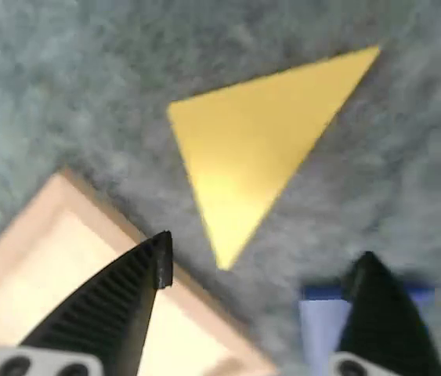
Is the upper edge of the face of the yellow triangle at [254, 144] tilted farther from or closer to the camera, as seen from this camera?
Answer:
Closer.
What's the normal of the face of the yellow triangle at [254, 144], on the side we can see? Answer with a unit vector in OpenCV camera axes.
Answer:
[-0.16, 0.31, -0.94]
